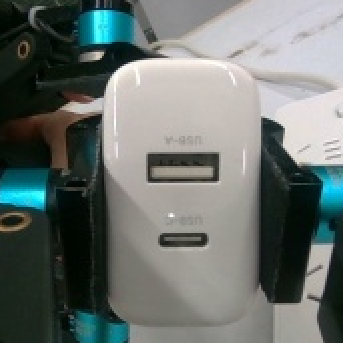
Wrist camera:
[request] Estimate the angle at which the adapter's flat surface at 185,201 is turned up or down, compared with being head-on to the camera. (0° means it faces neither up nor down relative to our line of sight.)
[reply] 6° down
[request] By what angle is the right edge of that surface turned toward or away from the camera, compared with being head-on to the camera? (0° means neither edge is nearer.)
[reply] 6° away
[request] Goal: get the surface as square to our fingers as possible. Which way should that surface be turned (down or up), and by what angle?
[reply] turn it 16° down
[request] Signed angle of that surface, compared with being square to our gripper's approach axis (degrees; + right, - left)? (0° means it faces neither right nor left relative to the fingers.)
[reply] -1
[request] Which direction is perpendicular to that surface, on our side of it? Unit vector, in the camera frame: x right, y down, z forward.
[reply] (0.07, 0.03, -1.00)
